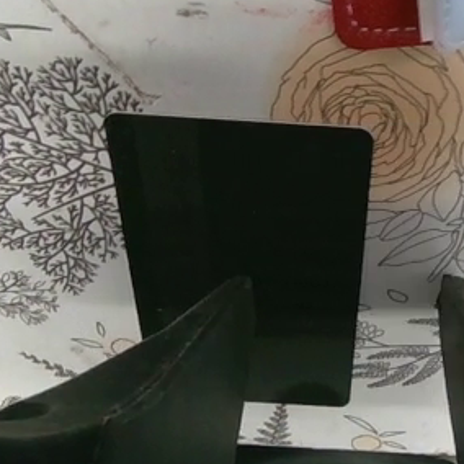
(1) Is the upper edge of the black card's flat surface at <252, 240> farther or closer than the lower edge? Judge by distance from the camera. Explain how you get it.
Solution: Normal (right, down, forward): (-0.17, 0.60, -0.78)
Result: closer
